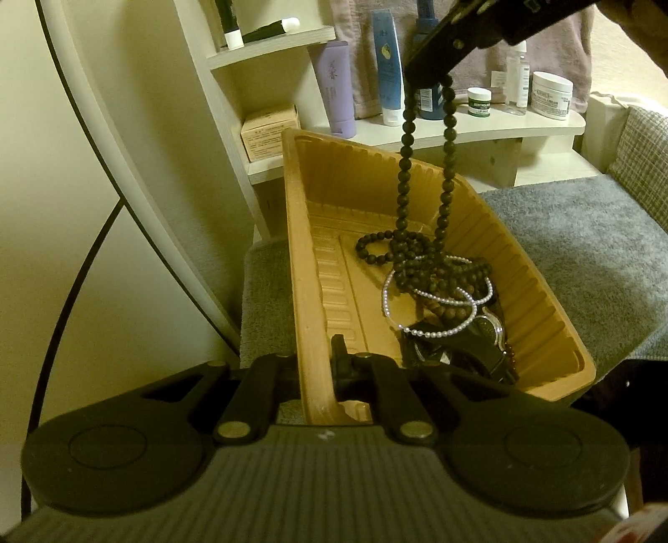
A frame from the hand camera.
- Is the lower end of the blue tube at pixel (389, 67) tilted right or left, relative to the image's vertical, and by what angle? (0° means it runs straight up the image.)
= 7° right
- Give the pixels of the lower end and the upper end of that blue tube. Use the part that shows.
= (394, 126) and (381, 9)
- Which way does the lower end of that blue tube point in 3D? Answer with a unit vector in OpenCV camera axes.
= (0.15, 0.73, 0.67)
